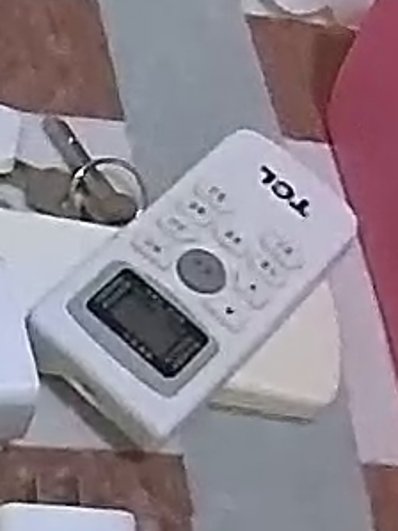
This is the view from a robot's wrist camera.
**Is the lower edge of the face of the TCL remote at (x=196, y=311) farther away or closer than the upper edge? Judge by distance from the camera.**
closer

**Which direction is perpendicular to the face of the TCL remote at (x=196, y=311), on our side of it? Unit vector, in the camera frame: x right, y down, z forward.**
[0.29, -0.59, -0.75]

